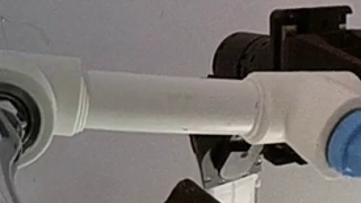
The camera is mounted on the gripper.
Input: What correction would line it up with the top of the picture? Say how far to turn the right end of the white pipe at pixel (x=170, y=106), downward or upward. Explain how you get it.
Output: Ends: right (x=258, y=107); left (x=82, y=101)
Result: Turn it 2 deg upward.
